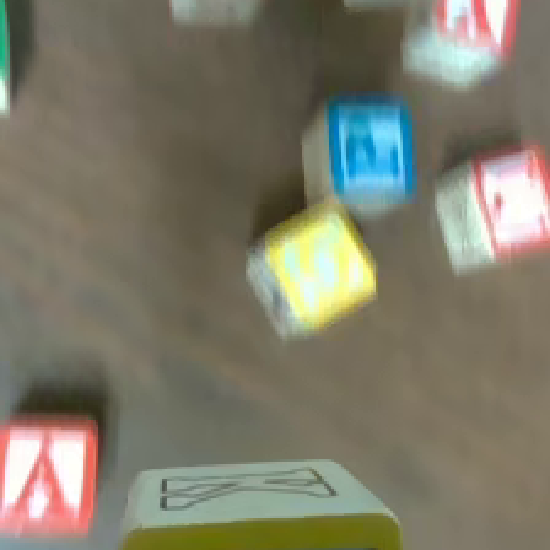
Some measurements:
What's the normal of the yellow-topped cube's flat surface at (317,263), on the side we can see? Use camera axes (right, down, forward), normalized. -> x=0.24, y=-0.11, z=-0.97
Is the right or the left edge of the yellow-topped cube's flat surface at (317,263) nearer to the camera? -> left
